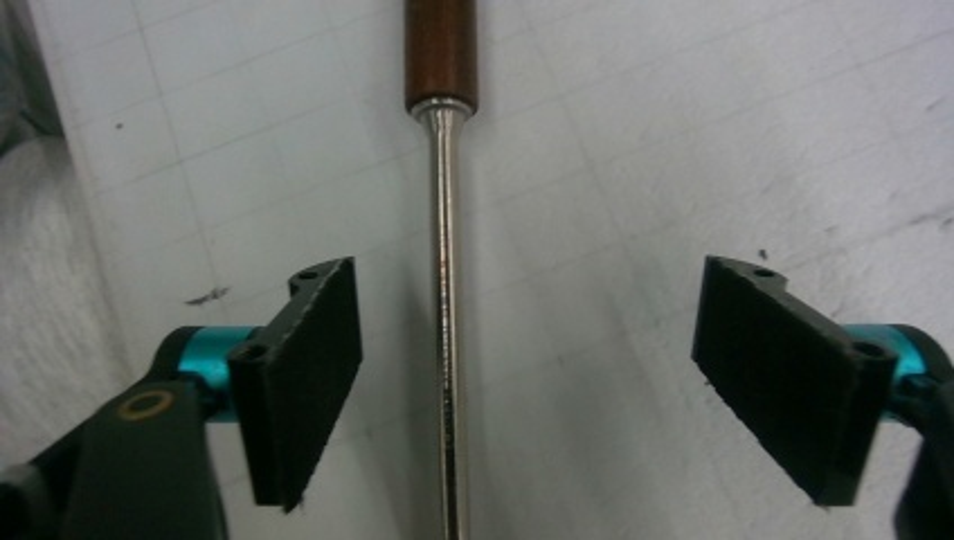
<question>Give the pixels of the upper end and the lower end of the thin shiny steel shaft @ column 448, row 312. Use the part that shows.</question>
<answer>column 441, row 99 and column 456, row 539</answer>
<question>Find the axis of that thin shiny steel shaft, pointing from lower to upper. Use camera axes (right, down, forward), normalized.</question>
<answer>x=-0.04, y=-0.99, z=0.12</answer>
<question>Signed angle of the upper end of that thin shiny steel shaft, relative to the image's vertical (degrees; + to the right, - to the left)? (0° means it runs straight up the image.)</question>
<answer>-2</answer>
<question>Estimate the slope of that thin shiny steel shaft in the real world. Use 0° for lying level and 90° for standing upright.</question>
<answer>1°</answer>
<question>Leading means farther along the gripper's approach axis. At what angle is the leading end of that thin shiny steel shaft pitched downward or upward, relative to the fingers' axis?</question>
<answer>65° upward</answer>
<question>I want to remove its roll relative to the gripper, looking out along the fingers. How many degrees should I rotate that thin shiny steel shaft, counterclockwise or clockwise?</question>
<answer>turn it 3° clockwise</answer>
